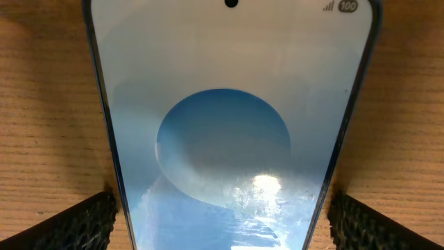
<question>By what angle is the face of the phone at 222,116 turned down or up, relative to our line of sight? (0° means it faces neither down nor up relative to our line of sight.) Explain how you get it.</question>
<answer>Normal (right, down, forward): x=-0.03, y=0.44, z=-0.90
Result: Down by 24°.</answer>
